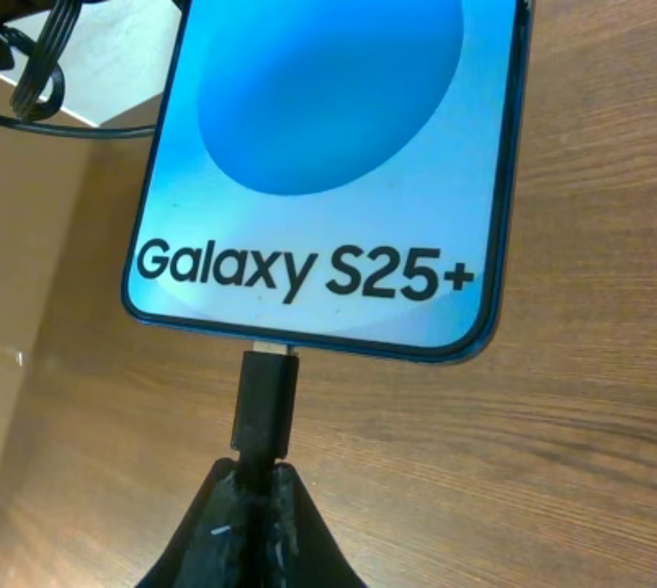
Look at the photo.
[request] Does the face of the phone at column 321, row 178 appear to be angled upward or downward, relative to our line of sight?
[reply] Up
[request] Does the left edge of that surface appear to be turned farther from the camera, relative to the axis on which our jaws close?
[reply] Yep
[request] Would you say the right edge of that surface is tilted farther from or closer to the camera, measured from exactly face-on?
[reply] Closer
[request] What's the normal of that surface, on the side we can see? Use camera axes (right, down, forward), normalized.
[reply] (-0.33, -0.23, -0.92)
